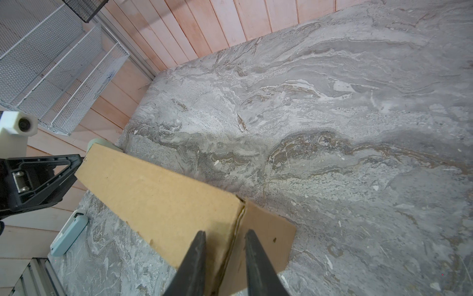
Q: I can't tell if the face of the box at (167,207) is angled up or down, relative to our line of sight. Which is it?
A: Up.
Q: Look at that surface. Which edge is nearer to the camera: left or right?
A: Right.
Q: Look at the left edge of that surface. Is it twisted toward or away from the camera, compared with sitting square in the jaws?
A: Away.
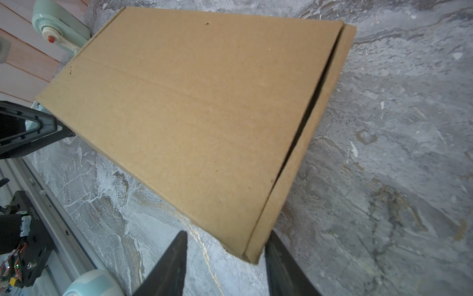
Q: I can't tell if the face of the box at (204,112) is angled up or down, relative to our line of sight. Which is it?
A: Up.
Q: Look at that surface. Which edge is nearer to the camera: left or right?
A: Right.
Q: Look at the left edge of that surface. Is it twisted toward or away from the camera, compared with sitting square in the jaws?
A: Away.
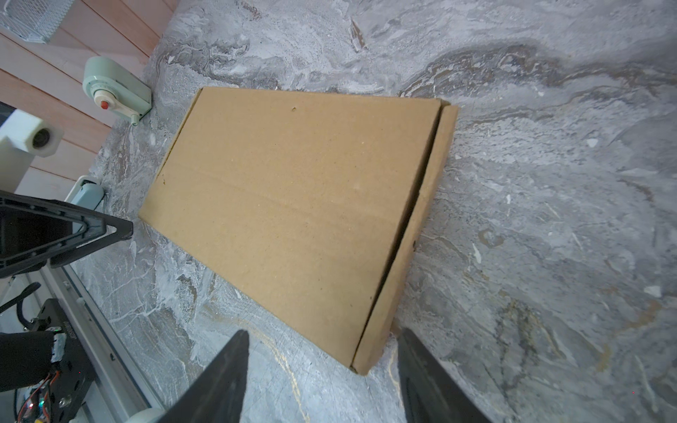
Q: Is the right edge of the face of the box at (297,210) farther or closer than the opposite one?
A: Closer.
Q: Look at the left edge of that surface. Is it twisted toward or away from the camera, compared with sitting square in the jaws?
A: Away.
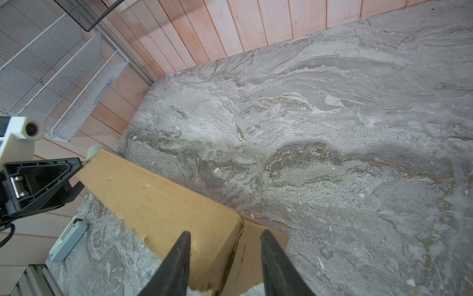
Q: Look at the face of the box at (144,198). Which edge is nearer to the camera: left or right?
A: Right.
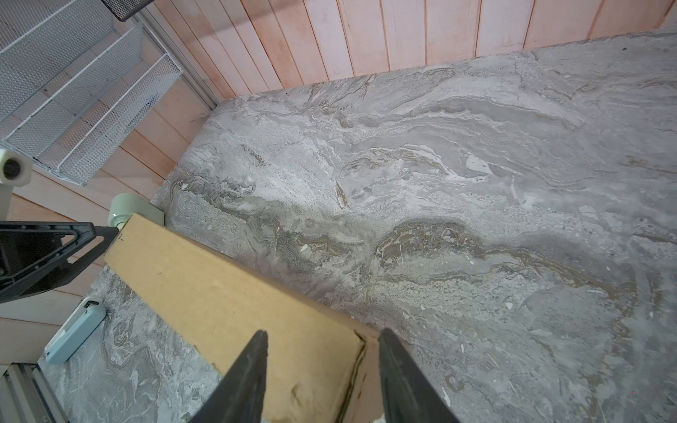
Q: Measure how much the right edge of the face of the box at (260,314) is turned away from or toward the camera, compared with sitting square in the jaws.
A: Toward by 23 deg.
